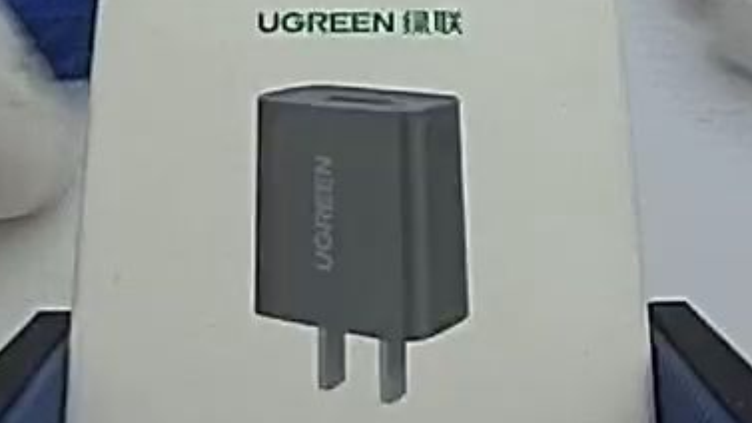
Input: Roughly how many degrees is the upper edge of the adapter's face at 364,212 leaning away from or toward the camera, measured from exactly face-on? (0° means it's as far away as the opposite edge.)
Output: Away from the camera by 25°.
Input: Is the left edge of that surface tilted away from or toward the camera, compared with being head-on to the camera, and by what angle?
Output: 0°.
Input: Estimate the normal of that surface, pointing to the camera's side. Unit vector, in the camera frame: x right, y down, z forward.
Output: x=0.01, y=-0.42, z=-0.91
